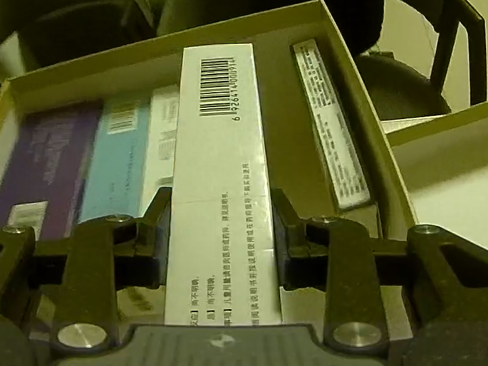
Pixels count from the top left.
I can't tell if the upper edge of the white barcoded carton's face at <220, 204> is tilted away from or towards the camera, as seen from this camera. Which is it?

Away from the camera

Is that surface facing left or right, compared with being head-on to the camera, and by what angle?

7 deg left

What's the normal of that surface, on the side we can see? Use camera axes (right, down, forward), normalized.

[-0.07, -0.68, -0.73]

